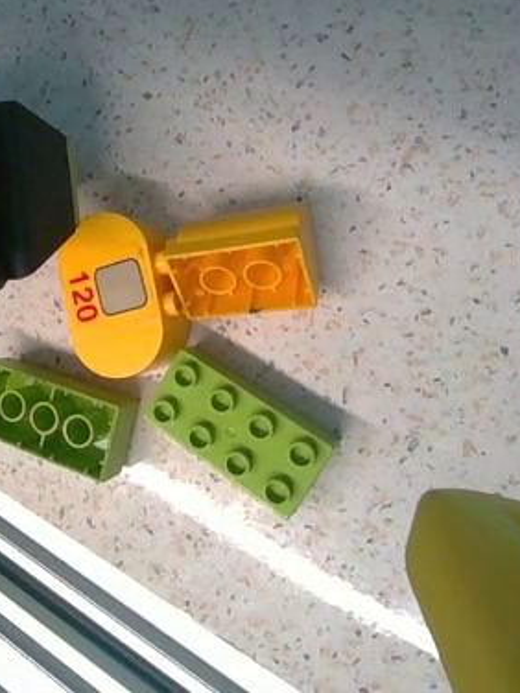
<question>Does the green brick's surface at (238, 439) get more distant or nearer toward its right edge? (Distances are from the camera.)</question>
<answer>nearer</answer>
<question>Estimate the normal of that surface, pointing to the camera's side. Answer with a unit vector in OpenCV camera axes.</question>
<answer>(-0.21, 0.05, -0.98)</answer>
